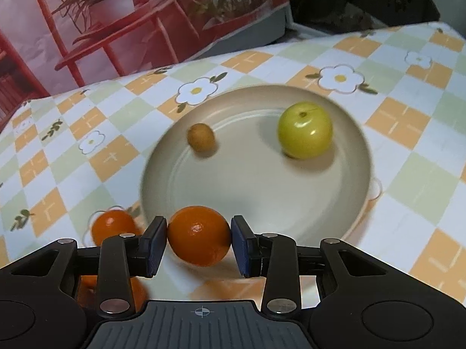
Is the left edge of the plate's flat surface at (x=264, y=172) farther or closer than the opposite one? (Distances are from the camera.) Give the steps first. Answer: Normal (right, down, forward): [-0.24, -0.54, -0.80]
Result: farther
